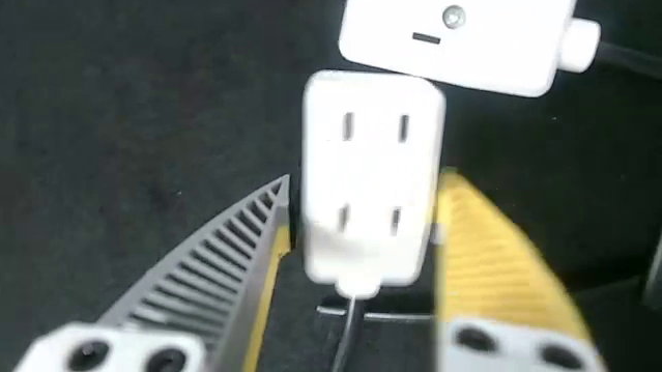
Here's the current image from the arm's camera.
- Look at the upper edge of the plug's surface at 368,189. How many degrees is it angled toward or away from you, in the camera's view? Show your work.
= Normal (right, down, forward): (-0.04, 0.36, -0.93)
Result: 22° toward
